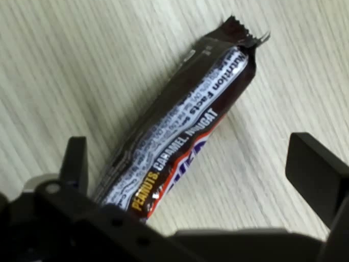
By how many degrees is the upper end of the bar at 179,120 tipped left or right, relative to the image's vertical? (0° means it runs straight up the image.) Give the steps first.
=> Ends: upper 247,21; lower 113,215
Result: Right by 35°.
